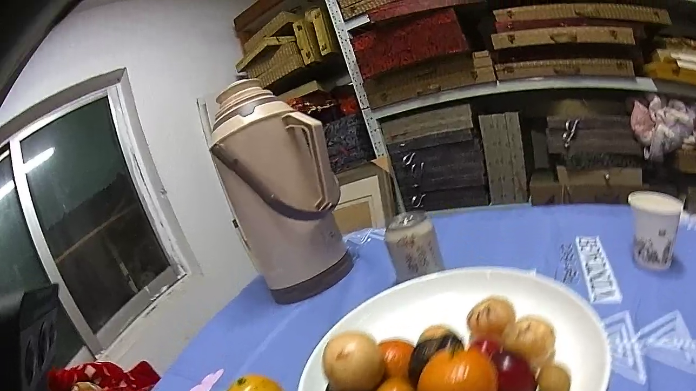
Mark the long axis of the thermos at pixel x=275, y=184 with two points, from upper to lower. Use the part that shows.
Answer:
x=242, y=75 and x=317, y=294
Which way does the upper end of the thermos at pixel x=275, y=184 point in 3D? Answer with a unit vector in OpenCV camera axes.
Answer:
[-0.30, -0.95, -0.10]
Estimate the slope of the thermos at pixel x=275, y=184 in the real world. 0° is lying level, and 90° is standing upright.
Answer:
86 degrees
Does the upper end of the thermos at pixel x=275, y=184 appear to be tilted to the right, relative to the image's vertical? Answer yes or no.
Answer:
No
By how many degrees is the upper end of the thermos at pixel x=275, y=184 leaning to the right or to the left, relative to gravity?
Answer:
To the right by 3 degrees
